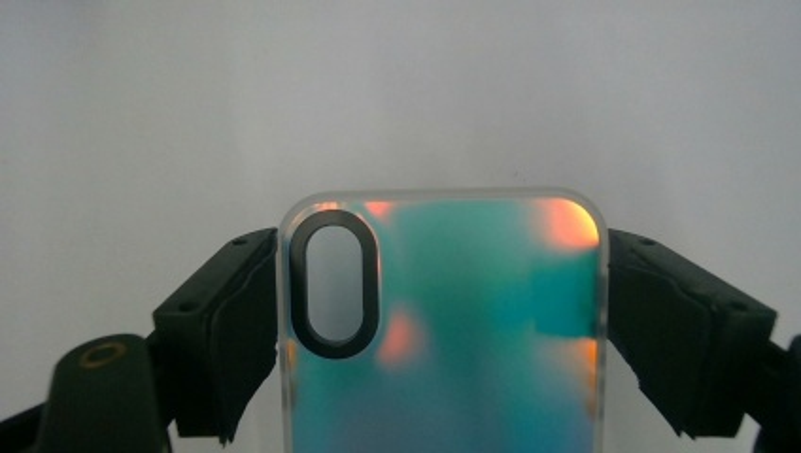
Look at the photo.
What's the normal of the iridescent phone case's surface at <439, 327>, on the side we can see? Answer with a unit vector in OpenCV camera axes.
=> (0.04, 0.06, -1.00)
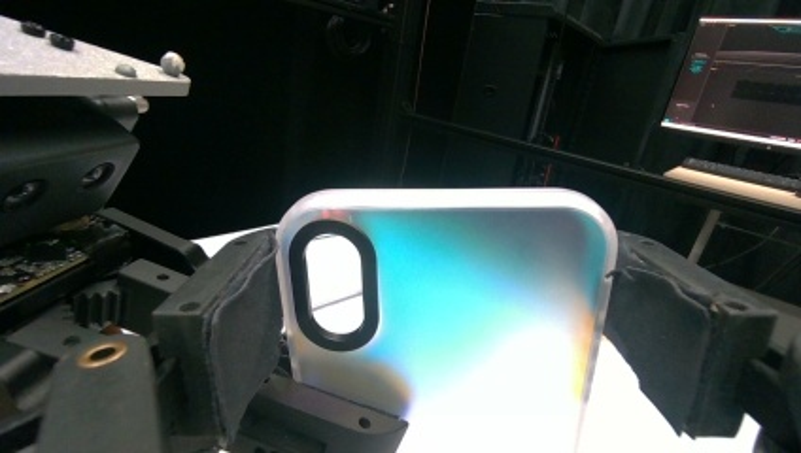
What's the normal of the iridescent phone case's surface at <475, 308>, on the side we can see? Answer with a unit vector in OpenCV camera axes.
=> (-0.04, 0.29, -0.96)
